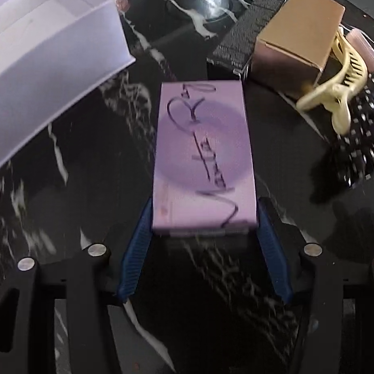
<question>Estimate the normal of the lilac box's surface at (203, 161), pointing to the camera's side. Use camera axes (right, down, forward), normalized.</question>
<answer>[-0.10, -0.33, -0.94]</answer>
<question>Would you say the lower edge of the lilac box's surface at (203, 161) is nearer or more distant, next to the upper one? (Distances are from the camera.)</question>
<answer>nearer</answer>
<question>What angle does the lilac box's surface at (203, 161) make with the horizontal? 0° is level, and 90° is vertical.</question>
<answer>2 deg</answer>
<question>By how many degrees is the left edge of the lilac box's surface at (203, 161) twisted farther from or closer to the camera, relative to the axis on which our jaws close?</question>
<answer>3 deg farther</answer>
